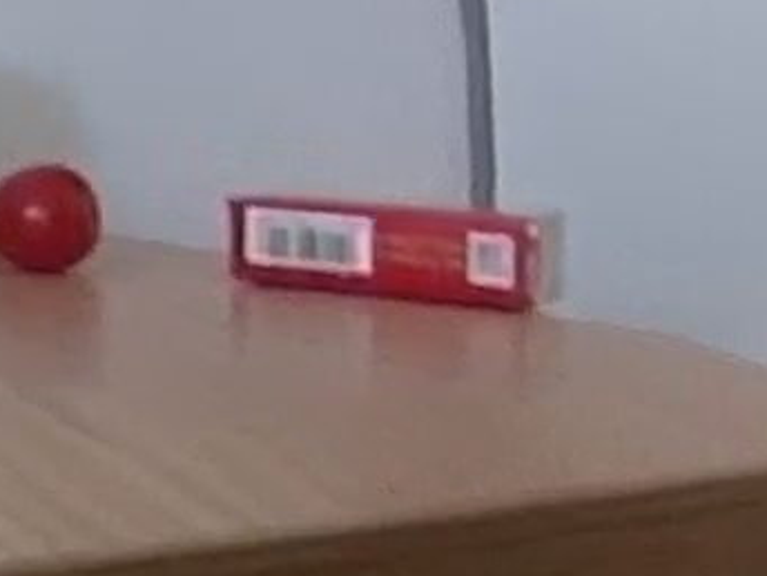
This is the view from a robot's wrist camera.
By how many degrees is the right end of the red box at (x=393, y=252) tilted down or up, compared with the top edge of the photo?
down by 6 degrees
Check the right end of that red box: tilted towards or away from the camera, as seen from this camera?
towards
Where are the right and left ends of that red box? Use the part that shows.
(x=555, y=271) and (x=228, y=236)
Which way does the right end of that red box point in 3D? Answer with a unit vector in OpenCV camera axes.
(0.96, 0.07, -0.26)
